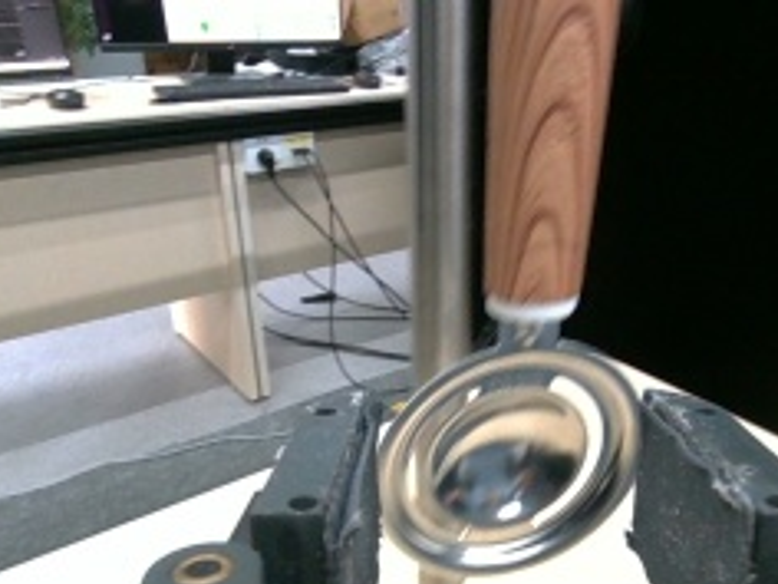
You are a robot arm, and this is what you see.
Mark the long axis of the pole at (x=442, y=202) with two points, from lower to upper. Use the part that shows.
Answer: (x=441, y=381) and (x=443, y=1)
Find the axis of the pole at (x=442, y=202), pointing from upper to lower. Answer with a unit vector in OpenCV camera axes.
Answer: (0.02, 0.93, 0.36)
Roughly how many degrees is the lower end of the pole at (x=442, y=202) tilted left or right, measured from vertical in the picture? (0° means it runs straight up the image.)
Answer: 0 degrees.
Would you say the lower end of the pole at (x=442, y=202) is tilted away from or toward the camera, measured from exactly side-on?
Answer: Away.
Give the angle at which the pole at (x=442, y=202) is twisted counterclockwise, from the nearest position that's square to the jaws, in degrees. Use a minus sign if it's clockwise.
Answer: -1
